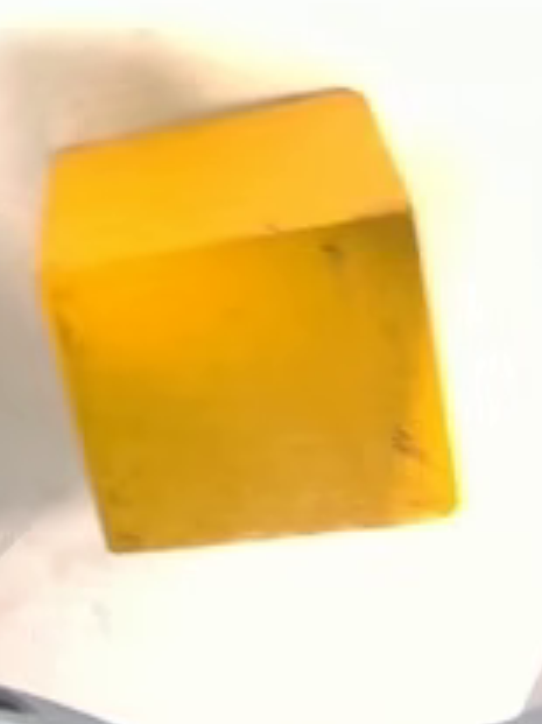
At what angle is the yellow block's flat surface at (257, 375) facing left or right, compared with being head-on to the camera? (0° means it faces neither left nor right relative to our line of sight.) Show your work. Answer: Normal (right, down, forward): [0.11, 0.48, -0.87]
Result: 7 deg right.
